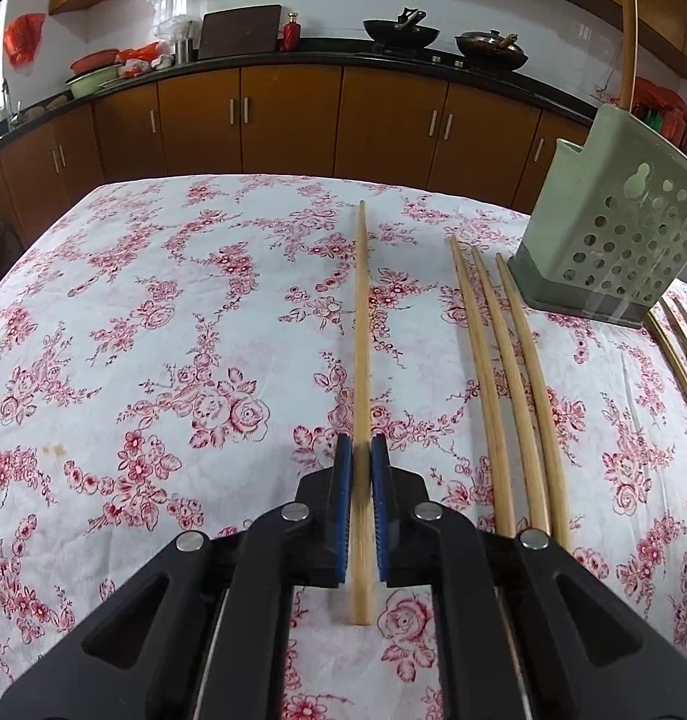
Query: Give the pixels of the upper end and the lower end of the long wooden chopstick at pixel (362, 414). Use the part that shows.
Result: (362, 201) and (361, 625)
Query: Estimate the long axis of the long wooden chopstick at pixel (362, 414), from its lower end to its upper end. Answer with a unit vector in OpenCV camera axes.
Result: x=0.04, y=-0.78, z=0.62
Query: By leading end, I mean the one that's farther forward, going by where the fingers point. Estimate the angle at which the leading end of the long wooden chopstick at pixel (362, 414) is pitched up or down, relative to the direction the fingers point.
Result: 36 degrees up
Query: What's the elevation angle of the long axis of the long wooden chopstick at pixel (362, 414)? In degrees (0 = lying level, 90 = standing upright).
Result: 0 degrees
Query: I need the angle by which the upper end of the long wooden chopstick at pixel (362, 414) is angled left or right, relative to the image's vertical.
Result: 0 degrees
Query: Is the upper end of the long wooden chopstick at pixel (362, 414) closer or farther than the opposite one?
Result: farther
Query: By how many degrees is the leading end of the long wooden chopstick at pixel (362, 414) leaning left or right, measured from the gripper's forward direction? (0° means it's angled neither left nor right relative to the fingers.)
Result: 0 degrees
